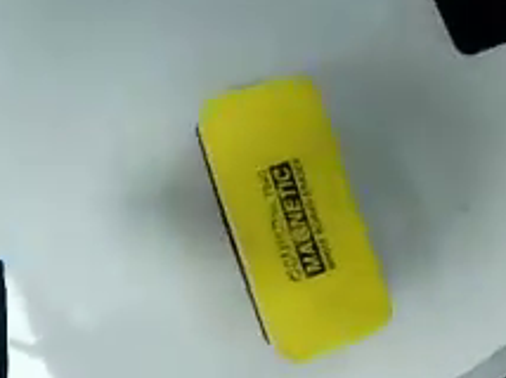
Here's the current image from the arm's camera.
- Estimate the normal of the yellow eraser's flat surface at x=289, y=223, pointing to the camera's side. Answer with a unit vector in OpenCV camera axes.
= [0.15, -0.08, -0.99]
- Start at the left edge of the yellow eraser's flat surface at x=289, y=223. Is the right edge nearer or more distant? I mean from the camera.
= more distant
